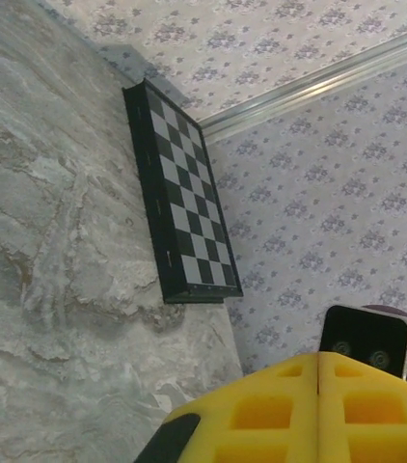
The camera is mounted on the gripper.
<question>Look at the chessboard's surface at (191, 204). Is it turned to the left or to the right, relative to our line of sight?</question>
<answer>right</answer>
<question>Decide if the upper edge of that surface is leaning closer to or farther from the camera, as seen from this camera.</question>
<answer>farther</answer>
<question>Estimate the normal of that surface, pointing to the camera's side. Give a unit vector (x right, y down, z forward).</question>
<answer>x=0.85, y=-0.33, z=-0.42</answer>
